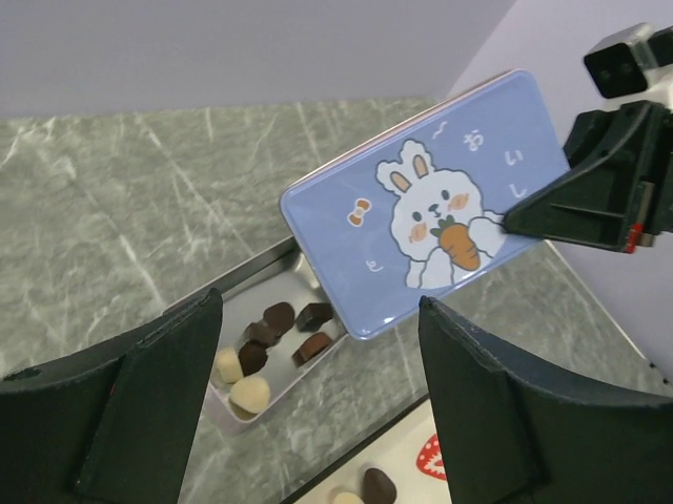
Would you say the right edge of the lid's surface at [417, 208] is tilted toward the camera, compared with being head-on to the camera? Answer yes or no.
no

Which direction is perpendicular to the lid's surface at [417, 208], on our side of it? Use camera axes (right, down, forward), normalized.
(0.13, 0.13, -0.98)

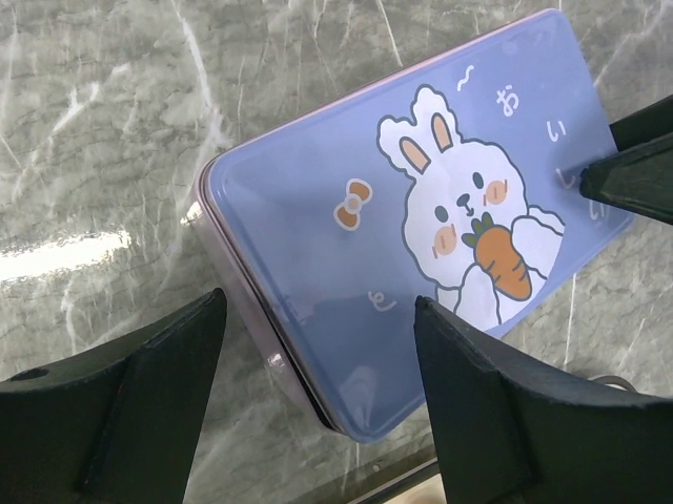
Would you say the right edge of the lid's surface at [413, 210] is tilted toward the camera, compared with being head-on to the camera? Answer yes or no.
no

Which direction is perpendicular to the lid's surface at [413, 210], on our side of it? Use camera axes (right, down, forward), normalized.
(0.40, -0.07, -0.92)

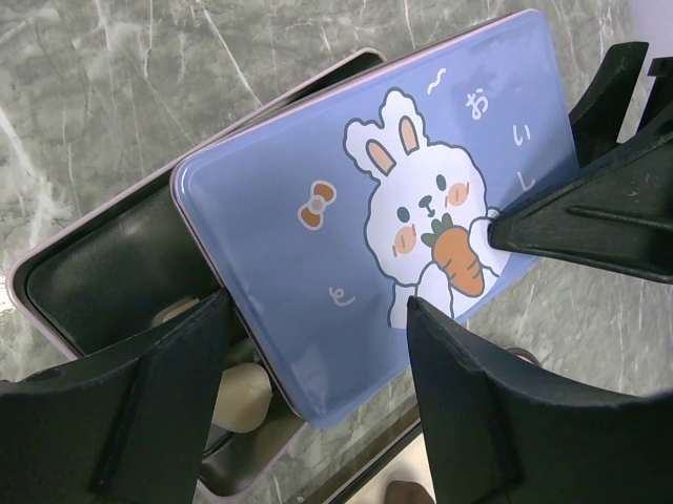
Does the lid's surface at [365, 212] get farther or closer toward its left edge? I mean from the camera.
closer

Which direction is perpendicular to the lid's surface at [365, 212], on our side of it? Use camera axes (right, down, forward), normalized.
(0.45, 0.06, -0.89)

